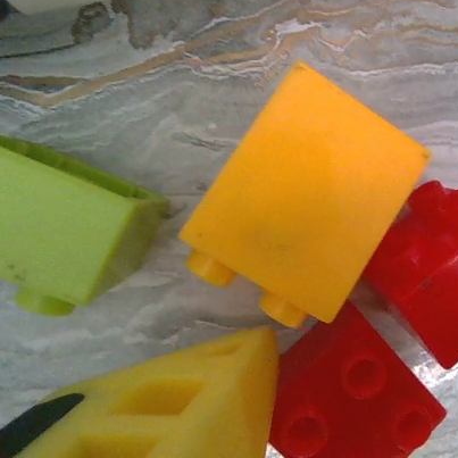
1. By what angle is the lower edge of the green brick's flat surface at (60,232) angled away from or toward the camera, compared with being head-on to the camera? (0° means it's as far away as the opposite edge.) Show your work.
Normal (right, down, forward): (-0.07, 0.10, -0.99)
Result: 6 degrees away from the camera
